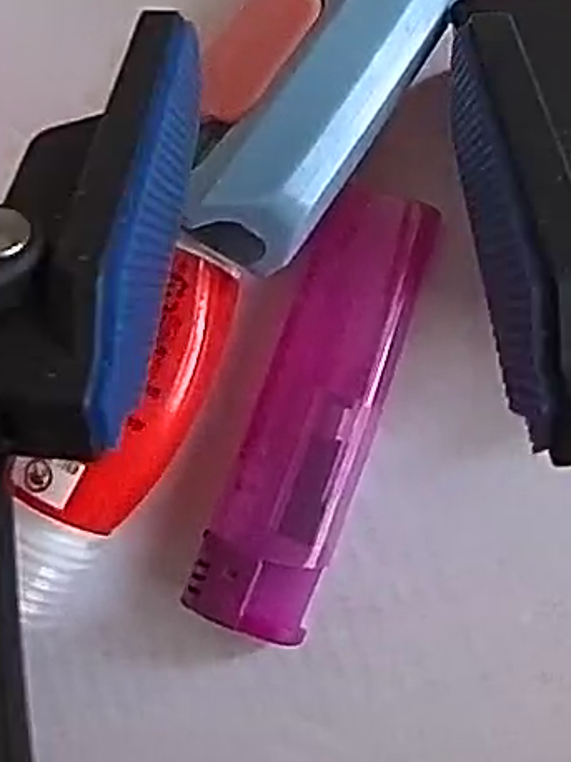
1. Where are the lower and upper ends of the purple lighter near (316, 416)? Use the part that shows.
(237, 632) and (389, 193)
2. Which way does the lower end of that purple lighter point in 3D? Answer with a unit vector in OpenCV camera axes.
[-0.31, 0.95, -0.04]
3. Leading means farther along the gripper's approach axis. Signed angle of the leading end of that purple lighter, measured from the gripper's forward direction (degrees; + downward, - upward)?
-38
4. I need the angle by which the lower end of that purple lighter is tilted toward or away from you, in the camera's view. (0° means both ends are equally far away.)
Toward me by 1 degree.
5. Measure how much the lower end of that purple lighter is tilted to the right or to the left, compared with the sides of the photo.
To the left by 19 degrees.
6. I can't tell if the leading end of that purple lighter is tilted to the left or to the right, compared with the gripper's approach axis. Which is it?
To the right.
